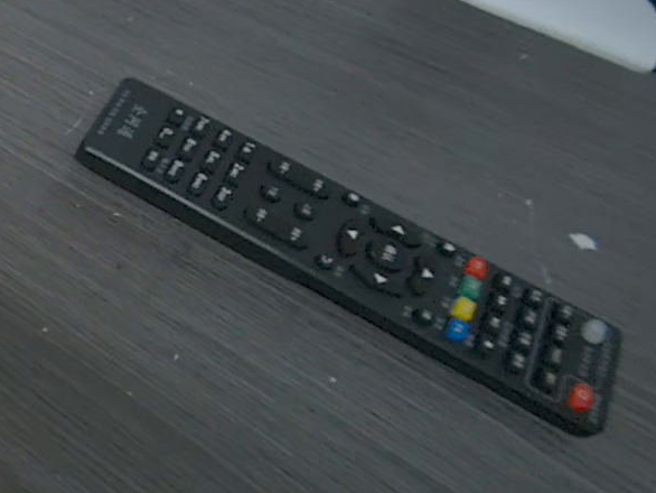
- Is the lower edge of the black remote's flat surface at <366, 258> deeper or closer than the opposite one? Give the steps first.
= Normal (right, down, forward): [0.53, -0.51, -0.68]
Result: closer
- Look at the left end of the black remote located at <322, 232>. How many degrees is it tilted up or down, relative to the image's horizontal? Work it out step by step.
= Ends: left <101, 113>; right <634, 401>
Result: 28° up
